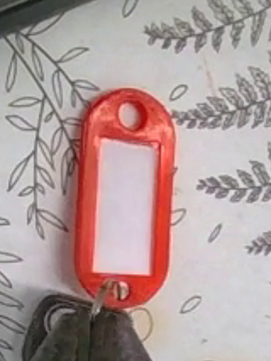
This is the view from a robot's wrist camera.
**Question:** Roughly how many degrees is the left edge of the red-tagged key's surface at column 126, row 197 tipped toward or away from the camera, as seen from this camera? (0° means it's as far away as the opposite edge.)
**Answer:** 19 degrees toward

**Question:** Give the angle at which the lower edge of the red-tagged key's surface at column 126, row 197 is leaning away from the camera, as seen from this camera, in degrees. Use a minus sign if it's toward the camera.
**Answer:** 1

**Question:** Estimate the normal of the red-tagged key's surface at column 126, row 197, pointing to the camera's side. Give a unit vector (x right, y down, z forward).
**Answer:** x=0.34, y=0.00, z=-0.94

